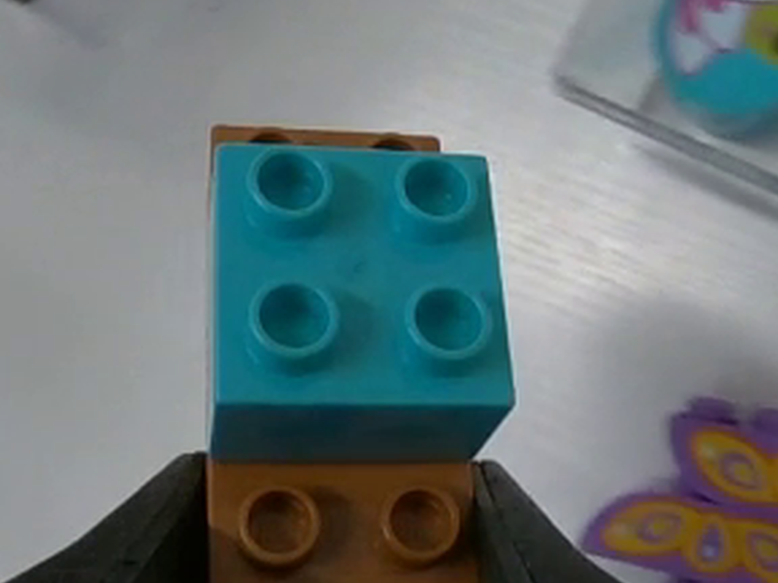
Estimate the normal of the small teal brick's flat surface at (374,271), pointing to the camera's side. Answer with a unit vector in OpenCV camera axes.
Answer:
x=0.16, y=-0.46, z=-0.88
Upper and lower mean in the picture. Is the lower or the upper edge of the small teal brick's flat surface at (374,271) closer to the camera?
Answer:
lower
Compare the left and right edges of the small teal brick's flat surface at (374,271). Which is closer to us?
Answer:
left
